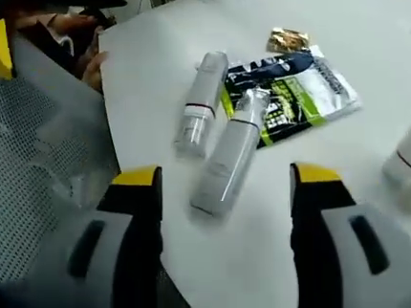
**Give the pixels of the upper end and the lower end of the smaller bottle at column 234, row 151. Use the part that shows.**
column 258, row 88 and column 207, row 213

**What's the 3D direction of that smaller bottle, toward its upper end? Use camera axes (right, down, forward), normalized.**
x=0.41, y=-0.86, z=0.30

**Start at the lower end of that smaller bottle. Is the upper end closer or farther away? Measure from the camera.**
farther away

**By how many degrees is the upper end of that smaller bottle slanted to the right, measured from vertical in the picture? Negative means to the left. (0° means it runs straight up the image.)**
22

